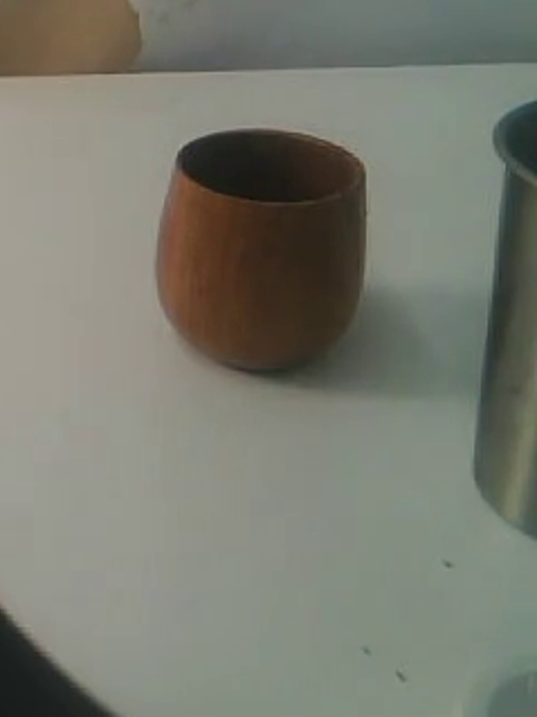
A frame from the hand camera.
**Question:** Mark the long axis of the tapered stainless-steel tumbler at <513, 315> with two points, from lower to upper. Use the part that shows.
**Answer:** <502, 531> and <524, 102>

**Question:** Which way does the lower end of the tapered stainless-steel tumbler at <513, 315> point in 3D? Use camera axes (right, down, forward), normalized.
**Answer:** [0.01, 0.87, 0.48]

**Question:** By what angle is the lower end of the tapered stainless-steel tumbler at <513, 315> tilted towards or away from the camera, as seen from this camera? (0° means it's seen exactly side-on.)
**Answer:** Away by 27 degrees.

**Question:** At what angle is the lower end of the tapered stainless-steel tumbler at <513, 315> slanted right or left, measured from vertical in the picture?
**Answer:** Left by 3 degrees.

